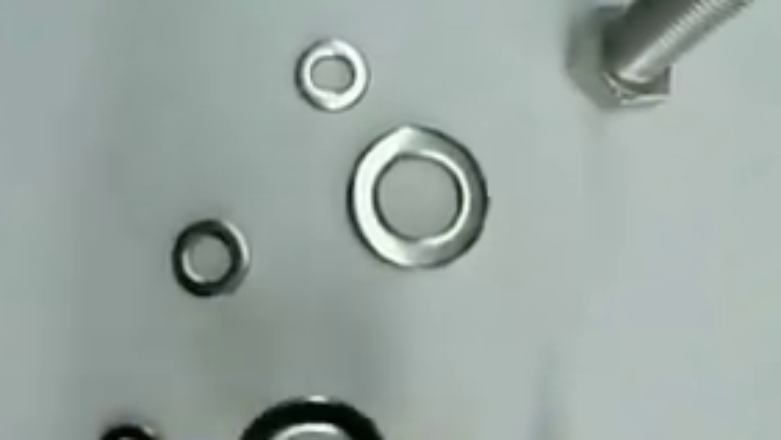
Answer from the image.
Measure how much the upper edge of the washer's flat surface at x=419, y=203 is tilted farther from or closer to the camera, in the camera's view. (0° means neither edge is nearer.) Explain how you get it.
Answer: Normal (right, down, forward): x=0.16, y=-0.15, z=-0.98
Result: 11 degrees farther from the camera.
